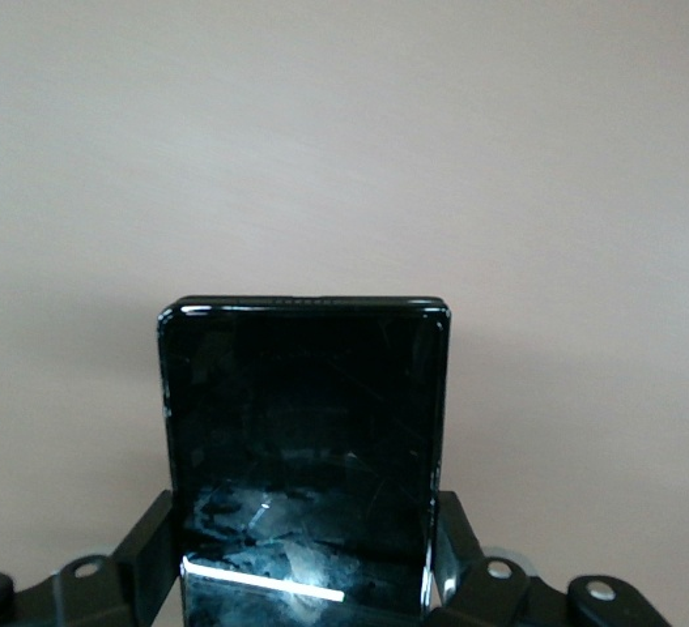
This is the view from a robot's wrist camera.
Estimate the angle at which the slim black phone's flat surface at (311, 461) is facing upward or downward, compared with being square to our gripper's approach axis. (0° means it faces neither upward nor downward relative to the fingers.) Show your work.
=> Normal (right, down, forward): [-0.02, 0.09, -1.00]
Fingers: [-0.01, -0.08, 1.00]
Result: Downward by 1 deg
